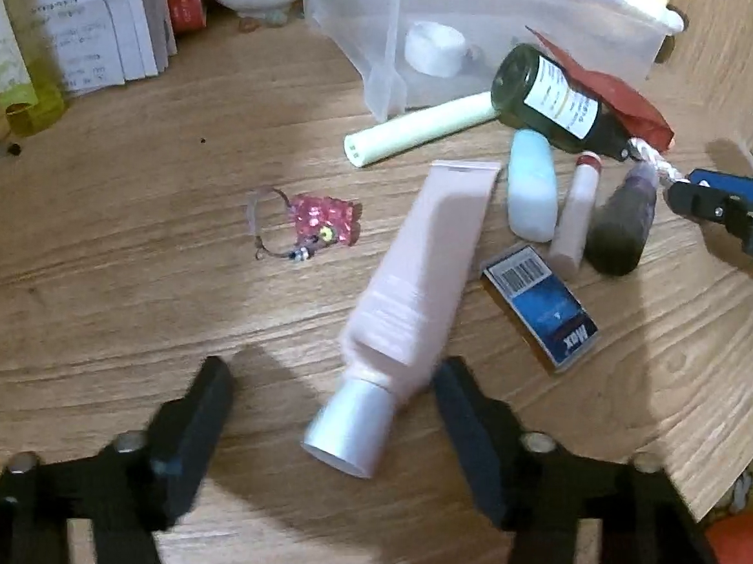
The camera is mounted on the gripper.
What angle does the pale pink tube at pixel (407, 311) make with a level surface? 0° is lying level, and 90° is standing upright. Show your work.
Ends: upper (471, 151); lower (332, 466)
Axis, lower to upper (right, down, forward): (0.38, -0.74, 0.56)
Up: (0.09, -0.53, -0.85)
Result: 3°
